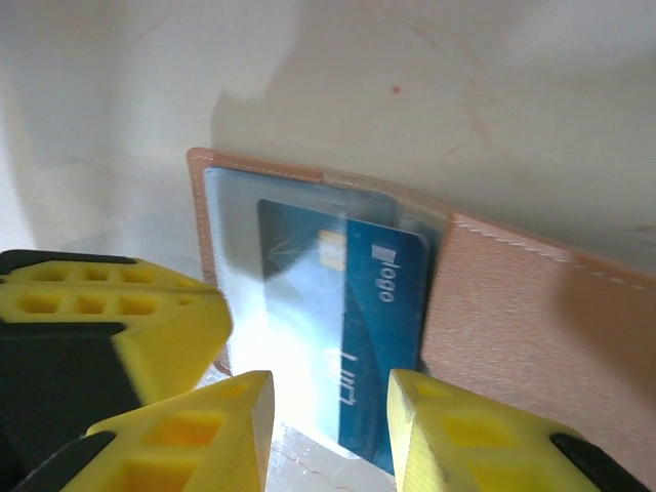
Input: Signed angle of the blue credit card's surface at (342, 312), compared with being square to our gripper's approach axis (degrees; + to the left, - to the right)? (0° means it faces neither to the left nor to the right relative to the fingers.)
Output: 34
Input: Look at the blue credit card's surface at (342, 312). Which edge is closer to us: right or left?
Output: The right edge
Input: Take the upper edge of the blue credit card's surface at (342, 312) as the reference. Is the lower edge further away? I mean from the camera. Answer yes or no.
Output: Yes
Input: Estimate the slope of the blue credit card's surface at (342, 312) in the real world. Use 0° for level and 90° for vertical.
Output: 2 degrees
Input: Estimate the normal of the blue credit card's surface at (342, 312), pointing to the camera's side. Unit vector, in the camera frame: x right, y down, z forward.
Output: x=-0.57, y=0.33, z=-0.75
